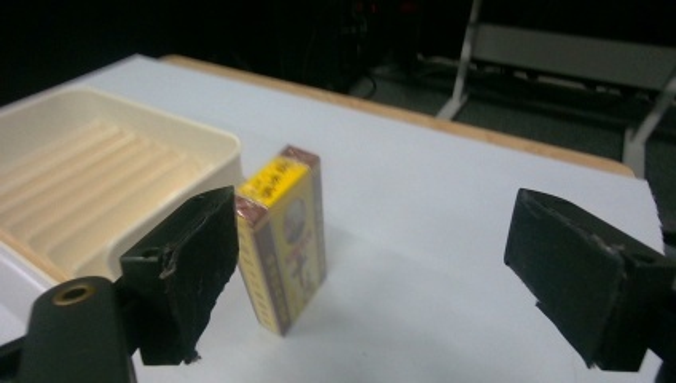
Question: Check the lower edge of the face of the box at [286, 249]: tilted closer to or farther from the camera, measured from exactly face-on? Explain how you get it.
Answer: Normal (right, down, forward): x=0.85, y=0.35, z=-0.40
Result: farther from the camera

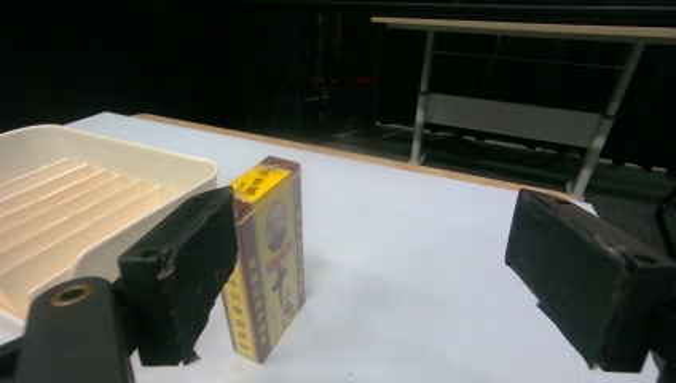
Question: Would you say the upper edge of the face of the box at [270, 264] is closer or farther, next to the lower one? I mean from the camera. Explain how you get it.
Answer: Normal (right, down, forward): x=0.90, y=0.25, z=-0.37
Result: closer

